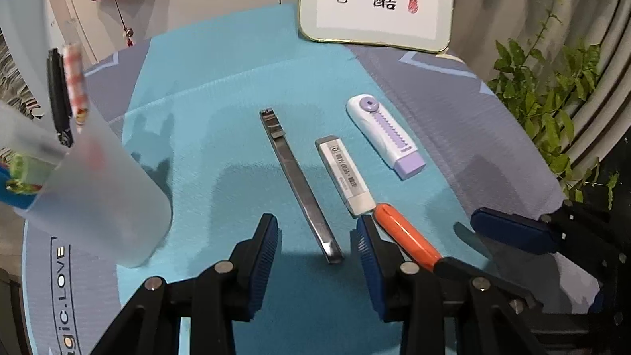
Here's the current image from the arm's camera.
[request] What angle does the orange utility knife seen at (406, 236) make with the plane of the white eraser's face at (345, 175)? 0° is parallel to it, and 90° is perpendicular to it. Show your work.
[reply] Ends: upper (376, 205); lower (436, 267)
Axis, lower to upper (right, down, forward): [-0.61, -0.68, 0.40]
Other normal: [0.01, -0.47, -0.88]
Result: 2 degrees.
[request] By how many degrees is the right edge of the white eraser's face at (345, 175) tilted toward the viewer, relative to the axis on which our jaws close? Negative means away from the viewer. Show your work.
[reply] Normal (right, down, forward): [0.01, -0.47, -0.88]
Line between the fingertips: [1.00, 0.01, -0.01]
Result: -1
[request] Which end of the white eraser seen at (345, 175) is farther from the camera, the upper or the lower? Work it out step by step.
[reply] Ends: upper (325, 136); lower (365, 215)
Axis, lower to upper (right, down, forward): [-0.36, -0.82, 0.43]
Result: The upper end.
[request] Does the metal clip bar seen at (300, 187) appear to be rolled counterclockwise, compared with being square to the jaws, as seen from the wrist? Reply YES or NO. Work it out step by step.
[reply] Ends: upper (264, 108); lower (338, 263)
Axis, lower to upper (right, down, forward): [-0.42, -0.80, 0.43]
Fingers: [0.01, -0.33, 0.94]
Result: YES
